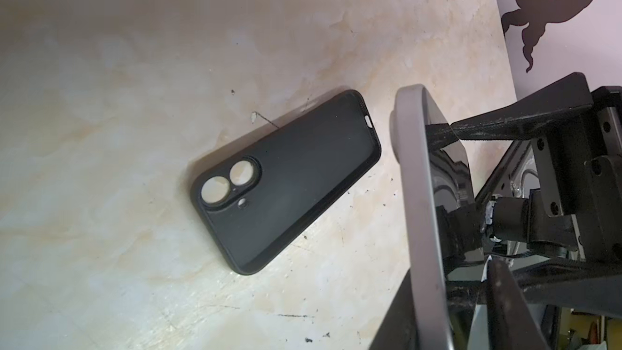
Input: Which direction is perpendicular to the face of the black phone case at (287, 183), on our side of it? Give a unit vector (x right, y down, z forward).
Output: x=0.58, y=0.07, z=-0.81
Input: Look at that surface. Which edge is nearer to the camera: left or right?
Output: left
